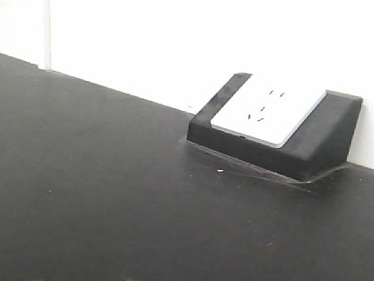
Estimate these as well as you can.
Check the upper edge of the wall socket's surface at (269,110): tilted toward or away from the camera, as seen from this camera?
away from the camera
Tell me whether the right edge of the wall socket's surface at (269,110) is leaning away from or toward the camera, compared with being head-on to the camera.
toward the camera
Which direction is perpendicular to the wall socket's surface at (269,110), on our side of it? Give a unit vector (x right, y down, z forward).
(-0.23, -0.72, -0.66)
